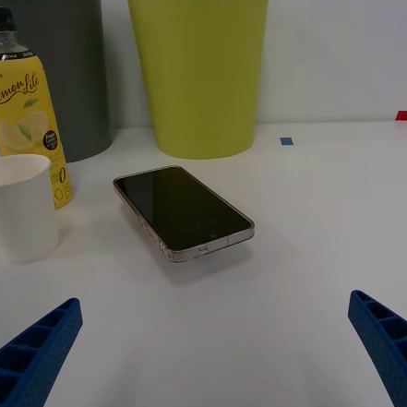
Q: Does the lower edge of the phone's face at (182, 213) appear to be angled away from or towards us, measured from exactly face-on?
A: Towards
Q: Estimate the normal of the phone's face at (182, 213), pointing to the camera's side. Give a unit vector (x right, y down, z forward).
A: x=-0.05, y=-0.88, z=-0.47
